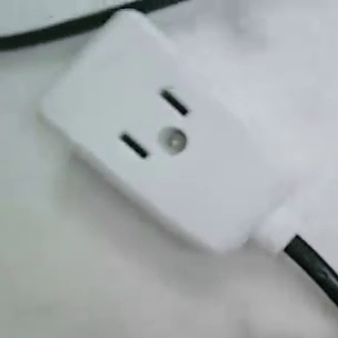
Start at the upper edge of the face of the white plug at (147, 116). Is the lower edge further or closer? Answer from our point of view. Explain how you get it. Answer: Normal (right, down, forward): (-0.24, -0.08, -0.97)
Result: Closer
